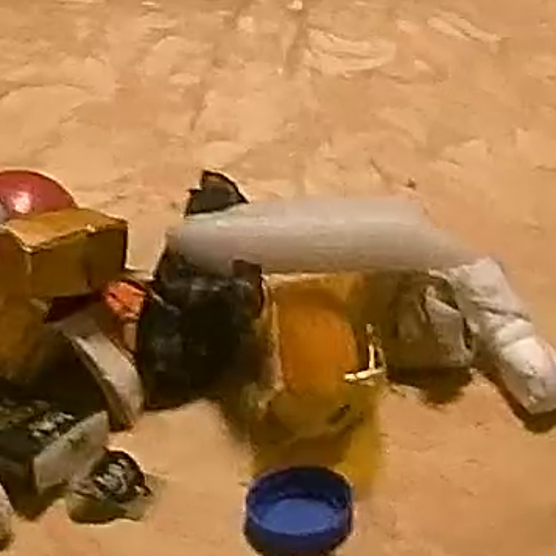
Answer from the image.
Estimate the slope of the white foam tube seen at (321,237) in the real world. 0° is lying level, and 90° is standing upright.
1 degree
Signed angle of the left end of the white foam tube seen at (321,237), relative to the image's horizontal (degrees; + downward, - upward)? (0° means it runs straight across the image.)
0
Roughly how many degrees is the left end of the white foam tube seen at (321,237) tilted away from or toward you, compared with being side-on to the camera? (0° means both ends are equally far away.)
toward me by 6 degrees
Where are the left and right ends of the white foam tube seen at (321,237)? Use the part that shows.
(168,236) and (474,235)
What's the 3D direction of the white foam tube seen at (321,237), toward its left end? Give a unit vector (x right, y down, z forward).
(-1.00, 0.00, -0.05)
